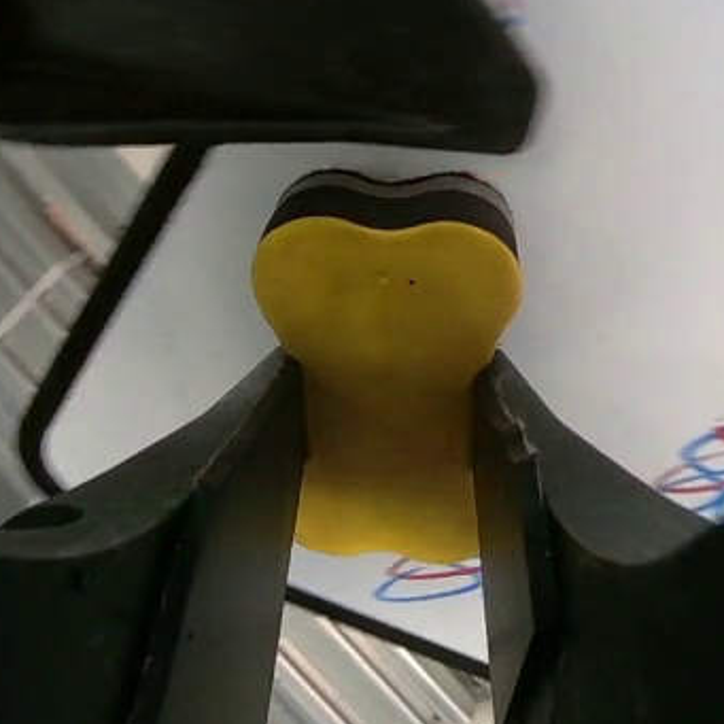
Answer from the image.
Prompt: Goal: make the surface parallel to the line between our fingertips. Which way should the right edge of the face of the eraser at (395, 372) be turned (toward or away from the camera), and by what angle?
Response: Turn it 4° away from the camera.

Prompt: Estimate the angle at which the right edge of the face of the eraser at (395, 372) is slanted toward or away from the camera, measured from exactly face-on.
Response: 8° toward.

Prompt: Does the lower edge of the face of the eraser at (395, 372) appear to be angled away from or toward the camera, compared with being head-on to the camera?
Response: Away.

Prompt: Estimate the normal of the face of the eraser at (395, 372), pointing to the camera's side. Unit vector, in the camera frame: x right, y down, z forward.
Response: x=-0.14, y=0.59, z=-0.79

